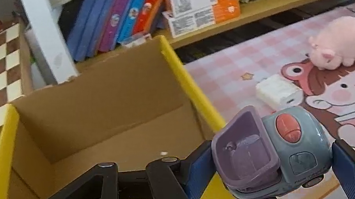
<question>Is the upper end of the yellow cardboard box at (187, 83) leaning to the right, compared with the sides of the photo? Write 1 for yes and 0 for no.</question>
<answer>0</answer>
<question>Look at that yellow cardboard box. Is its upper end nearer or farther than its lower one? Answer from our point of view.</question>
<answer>Farther</answer>
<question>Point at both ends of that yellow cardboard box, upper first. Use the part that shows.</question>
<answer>(157, 36) and (220, 129)</answer>
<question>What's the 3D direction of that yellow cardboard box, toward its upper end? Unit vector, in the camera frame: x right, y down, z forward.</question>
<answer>(-0.28, -0.50, 0.82)</answer>
